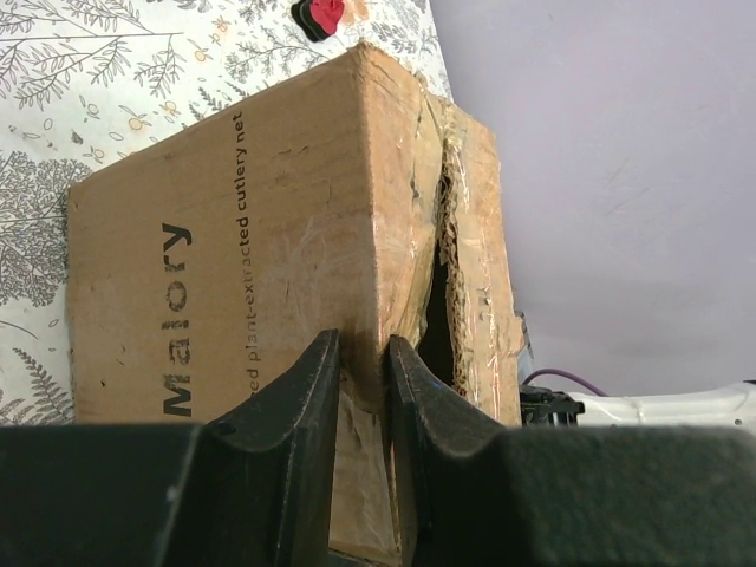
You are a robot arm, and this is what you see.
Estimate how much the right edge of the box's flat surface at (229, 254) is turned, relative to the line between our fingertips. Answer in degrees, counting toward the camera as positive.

35

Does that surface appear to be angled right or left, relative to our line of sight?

left

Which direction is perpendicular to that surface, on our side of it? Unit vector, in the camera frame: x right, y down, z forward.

x=-0.56, y=0.04, z=-0.83

